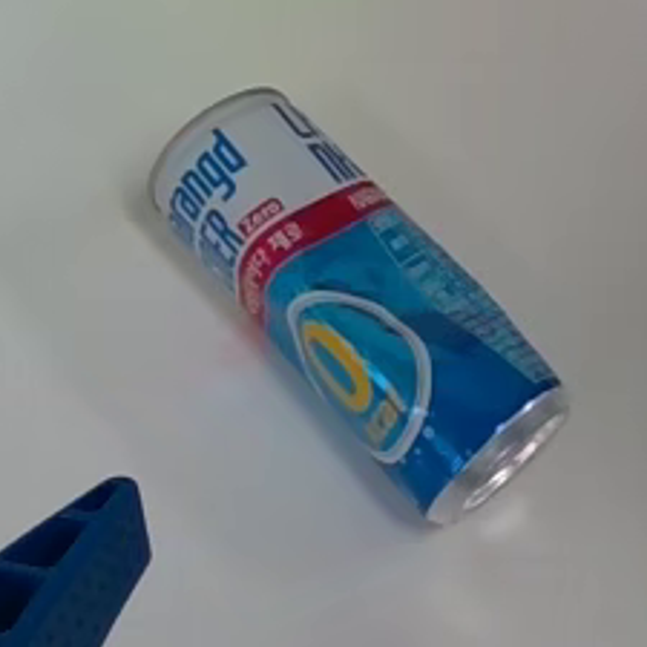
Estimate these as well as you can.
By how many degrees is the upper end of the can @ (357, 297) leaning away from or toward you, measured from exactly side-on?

Away from me by 19 degrees.

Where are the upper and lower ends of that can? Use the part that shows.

(192, 121) and (519, 470)

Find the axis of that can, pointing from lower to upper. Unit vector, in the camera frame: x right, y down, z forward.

x=-0.64, y=-0.70, z=0.32

